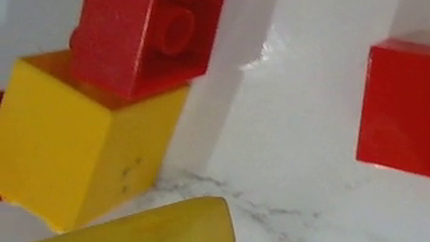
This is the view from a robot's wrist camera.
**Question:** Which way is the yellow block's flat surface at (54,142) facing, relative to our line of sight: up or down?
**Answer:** Down.

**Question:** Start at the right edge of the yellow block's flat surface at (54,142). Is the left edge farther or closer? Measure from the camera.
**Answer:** Farther.

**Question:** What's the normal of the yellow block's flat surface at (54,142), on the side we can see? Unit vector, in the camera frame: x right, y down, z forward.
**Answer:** x=-0.53, y=0.26, z=-0.80

